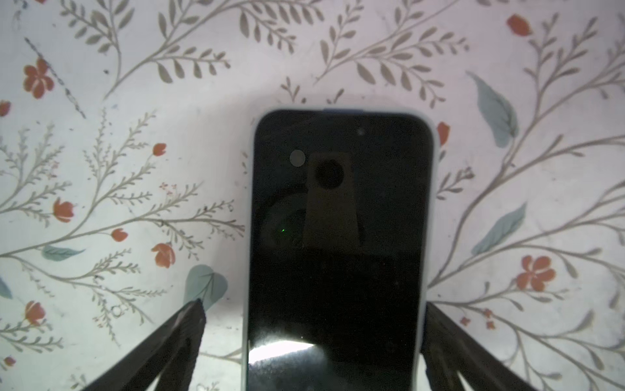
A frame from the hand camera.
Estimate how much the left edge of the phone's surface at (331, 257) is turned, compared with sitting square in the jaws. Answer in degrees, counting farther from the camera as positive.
4
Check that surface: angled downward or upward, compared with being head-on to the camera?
Down.
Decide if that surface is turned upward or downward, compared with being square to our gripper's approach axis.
Up.
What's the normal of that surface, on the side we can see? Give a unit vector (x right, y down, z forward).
[-0.05, 0.09, -1.00]
